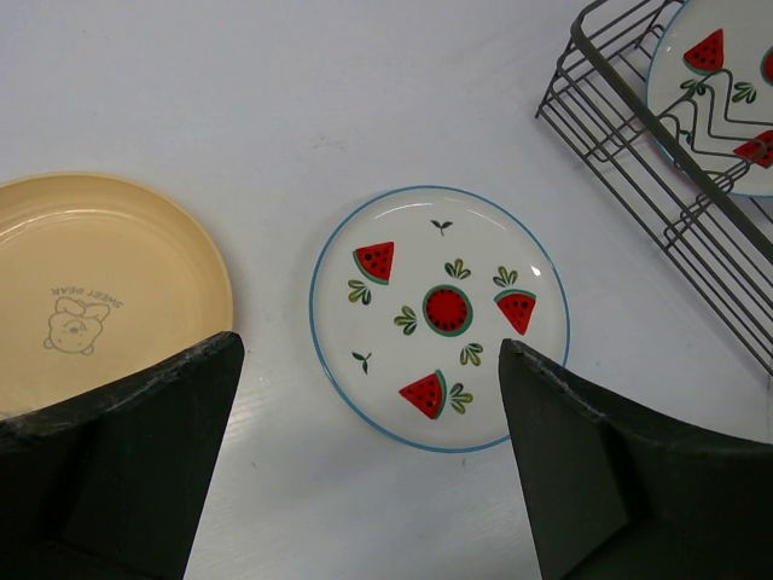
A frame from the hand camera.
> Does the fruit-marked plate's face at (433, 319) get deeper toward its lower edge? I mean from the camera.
no
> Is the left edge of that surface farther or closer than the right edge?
closer
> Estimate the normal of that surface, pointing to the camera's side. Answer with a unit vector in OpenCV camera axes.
x=0.21, y=-0.28, z=-0.93
